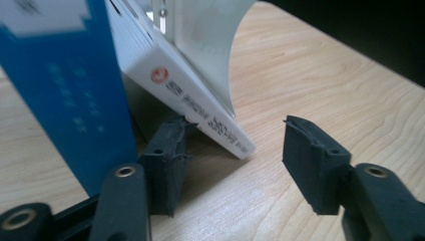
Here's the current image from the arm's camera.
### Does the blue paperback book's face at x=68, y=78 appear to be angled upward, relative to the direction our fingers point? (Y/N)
N

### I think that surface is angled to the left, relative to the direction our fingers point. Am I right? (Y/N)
N

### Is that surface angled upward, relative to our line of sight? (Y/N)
N

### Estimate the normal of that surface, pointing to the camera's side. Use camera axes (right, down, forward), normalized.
(0.50, 0.66, -0.57)

